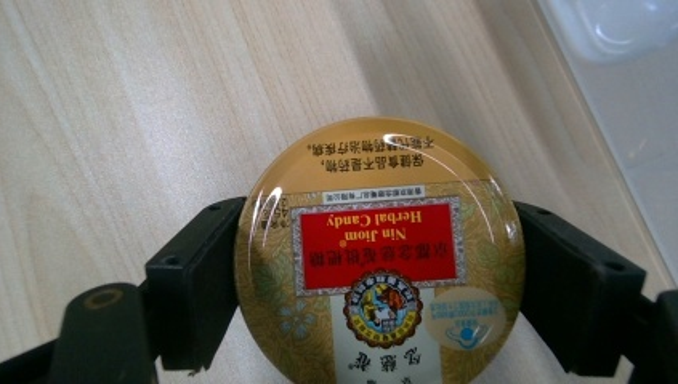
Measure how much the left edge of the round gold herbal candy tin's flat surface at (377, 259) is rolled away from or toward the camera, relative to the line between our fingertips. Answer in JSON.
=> {"direction": "none", "degrees": 0}
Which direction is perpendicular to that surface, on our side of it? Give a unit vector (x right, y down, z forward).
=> (0.00, -0.07, -1.00)
